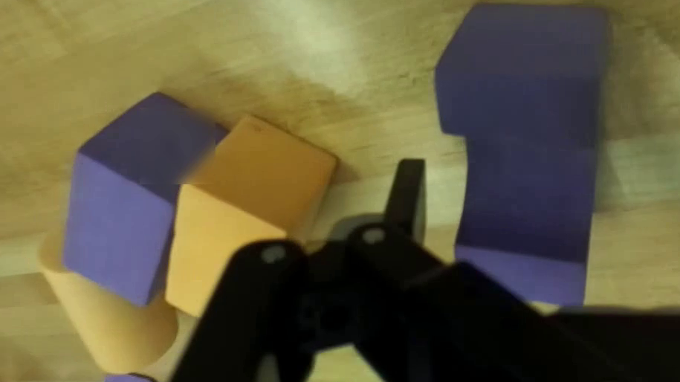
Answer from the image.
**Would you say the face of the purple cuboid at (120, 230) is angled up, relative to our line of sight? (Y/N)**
N

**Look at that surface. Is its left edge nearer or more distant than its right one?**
More distant.

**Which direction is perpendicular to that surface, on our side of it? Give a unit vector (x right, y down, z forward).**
x=-0.41, y=0.62, z=-0.67

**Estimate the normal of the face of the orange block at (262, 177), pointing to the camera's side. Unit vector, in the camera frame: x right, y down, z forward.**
x=0.23, y=-0.56, z=-0.80

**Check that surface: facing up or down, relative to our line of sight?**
Up.

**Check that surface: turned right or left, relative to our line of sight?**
Right.

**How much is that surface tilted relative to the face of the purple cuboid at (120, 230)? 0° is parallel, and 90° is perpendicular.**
85°.

